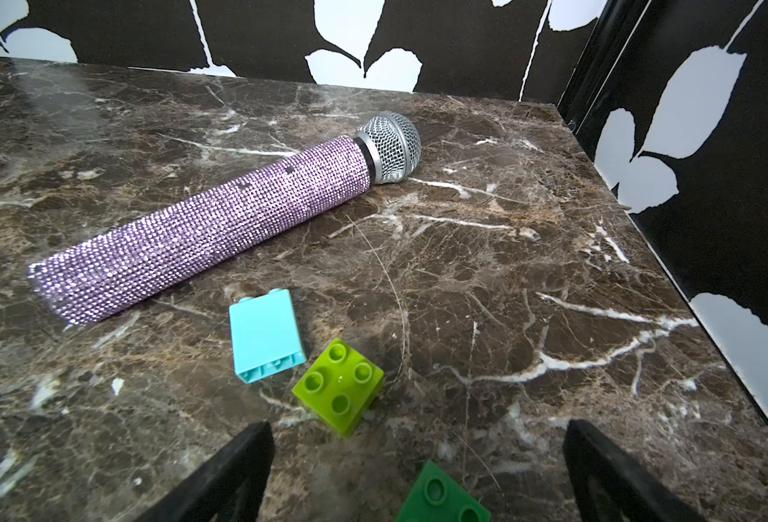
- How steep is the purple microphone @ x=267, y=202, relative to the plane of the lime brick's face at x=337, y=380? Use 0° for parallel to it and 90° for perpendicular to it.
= 3 deg
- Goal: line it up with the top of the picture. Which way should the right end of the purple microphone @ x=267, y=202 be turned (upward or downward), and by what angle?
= turn it 25 deg down
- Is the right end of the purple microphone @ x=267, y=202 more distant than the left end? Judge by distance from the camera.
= yes
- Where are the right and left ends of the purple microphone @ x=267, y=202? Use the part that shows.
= x=418, y=133 and x=46, y=304
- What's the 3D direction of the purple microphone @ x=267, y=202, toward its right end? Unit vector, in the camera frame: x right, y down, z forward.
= [0.80, -0.49, 0.34]
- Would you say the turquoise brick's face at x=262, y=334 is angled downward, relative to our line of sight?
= no
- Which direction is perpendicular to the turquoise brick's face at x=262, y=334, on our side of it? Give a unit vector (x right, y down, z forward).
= [0.01, -0.59, -0.80]
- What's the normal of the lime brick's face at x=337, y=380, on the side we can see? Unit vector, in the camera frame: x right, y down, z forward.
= [0.04, -0.61, -0.79]
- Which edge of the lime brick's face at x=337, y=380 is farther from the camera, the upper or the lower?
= upper
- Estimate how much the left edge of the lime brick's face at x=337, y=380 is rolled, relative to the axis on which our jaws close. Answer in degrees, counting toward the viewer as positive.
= 7
